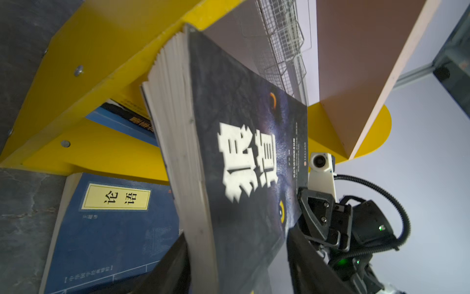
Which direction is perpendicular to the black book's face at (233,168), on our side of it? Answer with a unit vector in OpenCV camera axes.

(0.82, -0.08, -0.57)

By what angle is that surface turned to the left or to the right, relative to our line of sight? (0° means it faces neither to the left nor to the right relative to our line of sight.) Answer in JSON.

{"direction": "right", "degrees": 55}

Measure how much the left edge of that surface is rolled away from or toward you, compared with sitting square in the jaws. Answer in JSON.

{"direction": "toward", "degrees": 56}

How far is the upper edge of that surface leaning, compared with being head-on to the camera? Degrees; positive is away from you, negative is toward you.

1

